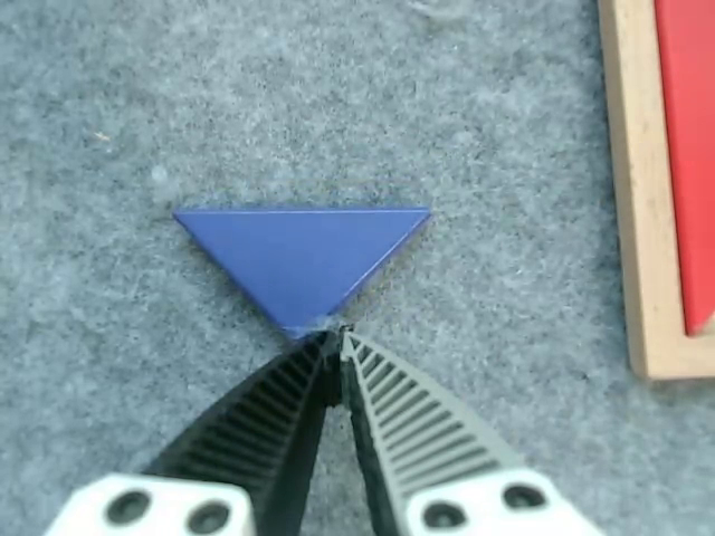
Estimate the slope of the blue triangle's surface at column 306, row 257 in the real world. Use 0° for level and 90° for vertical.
0°
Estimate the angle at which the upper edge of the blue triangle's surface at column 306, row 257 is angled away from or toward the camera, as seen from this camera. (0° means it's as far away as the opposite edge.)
3° away from the camera
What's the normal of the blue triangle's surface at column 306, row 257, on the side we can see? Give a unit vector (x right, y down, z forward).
[-0.04, -0.04, -1.00]
